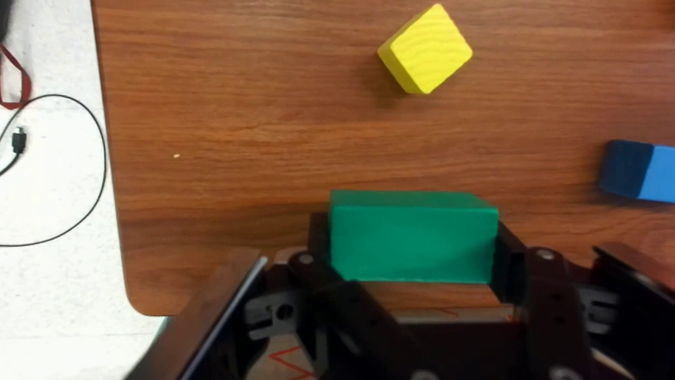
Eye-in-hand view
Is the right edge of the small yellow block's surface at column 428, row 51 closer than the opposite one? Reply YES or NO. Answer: NO
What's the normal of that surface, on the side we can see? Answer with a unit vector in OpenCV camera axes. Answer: (0.10, 0.28, -0.96)
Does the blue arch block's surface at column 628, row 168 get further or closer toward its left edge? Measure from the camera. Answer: further
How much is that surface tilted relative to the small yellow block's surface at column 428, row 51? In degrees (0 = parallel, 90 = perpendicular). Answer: 85 degrees
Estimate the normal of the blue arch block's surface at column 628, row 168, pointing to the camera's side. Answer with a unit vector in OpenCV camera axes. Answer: (-1.00, -0.06, -0.03)
